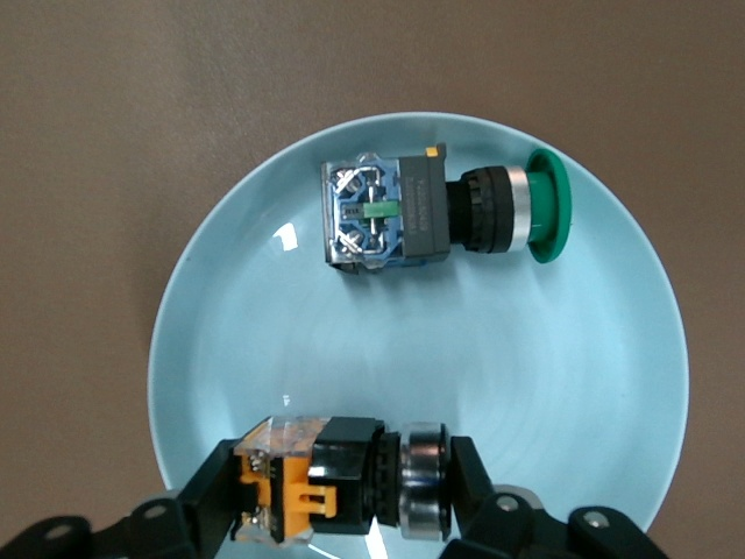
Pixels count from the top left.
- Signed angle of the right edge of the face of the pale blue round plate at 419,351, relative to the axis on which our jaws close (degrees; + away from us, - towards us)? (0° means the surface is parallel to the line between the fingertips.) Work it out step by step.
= Normal (right, down, forward): x=0.03, y=-0.02, z=-1.00
Line between the fingertips: x=1.00, y=-0.02, z=-0.01
Result: 2
